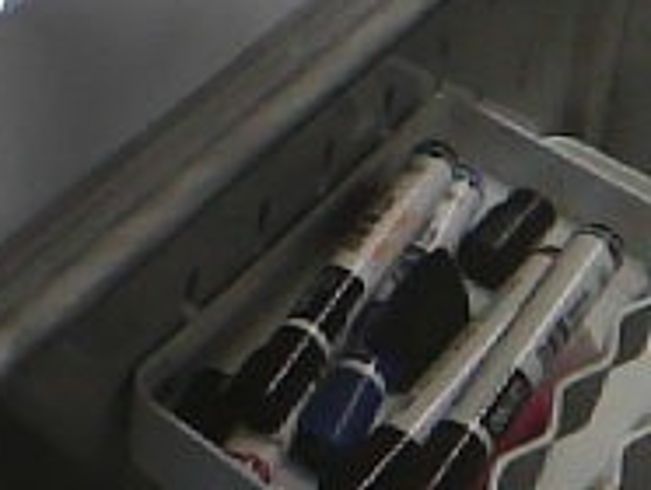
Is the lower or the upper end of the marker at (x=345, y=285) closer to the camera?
lower
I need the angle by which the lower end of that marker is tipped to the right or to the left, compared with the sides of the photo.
left by 36°
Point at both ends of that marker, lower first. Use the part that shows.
(x=243, y=423) and (x=445, y=148)
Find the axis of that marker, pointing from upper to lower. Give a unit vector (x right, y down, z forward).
[-0.42, 0.54, -0.73]
